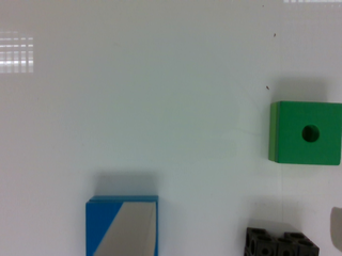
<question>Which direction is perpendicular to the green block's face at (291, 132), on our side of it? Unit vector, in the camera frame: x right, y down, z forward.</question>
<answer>[-0.01, 0.00, -1.00]</answer>
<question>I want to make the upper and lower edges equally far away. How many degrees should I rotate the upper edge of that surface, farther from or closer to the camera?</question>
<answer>Turn it farther from the camera by 1°.</answer>
